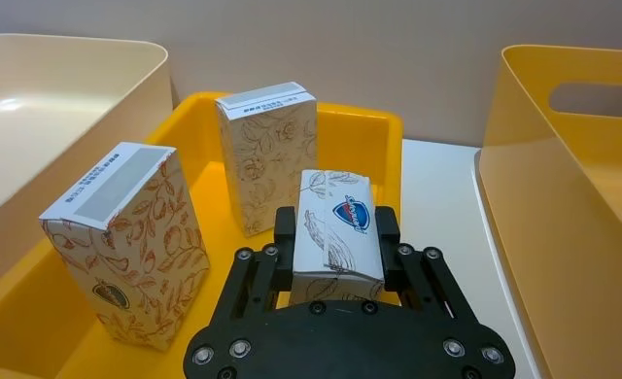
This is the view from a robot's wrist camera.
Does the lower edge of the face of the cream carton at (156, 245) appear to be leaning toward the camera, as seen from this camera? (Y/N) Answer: N
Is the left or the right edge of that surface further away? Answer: right
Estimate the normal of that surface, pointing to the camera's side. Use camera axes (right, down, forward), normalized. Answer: (0.97, 0.11, -0.20)
